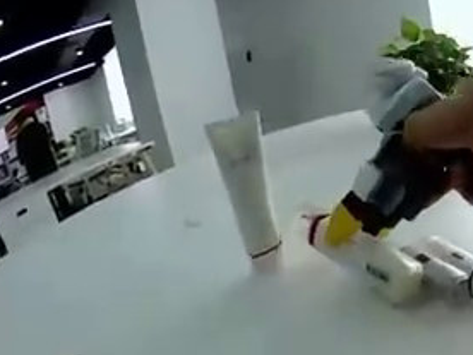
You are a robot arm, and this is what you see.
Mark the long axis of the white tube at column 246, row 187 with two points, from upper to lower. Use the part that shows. column 228, row 118 and column 265, row 256
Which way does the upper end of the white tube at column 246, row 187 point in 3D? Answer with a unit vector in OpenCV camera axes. x=-0.26, y=-0.94, z=-0.21
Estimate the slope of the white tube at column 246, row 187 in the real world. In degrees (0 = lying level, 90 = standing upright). 87°
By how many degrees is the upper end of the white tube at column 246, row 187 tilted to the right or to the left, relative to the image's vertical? 15° left
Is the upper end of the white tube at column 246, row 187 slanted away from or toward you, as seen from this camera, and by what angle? 14° toward
